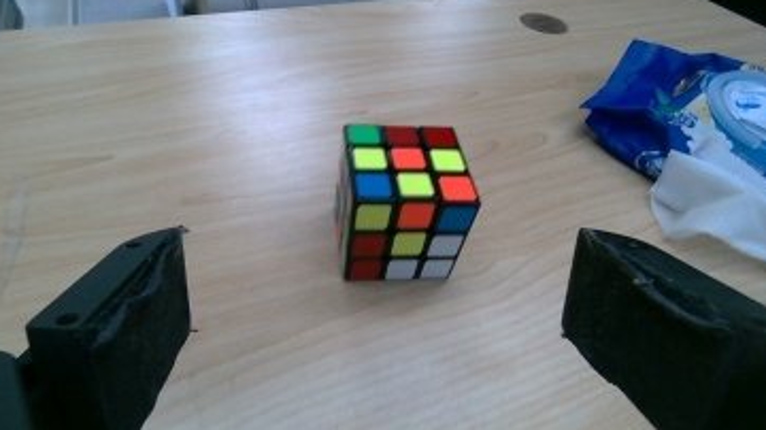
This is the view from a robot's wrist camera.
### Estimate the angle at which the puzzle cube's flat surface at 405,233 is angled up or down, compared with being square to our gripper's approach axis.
29 deg down

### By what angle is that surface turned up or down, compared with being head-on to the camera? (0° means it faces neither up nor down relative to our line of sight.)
46 deg down

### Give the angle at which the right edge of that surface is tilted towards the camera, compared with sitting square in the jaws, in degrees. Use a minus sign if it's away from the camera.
-3

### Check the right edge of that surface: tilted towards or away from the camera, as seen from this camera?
away from the camera

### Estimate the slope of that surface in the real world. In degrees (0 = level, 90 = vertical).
87 deg

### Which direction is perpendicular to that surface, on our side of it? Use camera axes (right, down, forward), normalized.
(0.14, 0.68, -0.72)

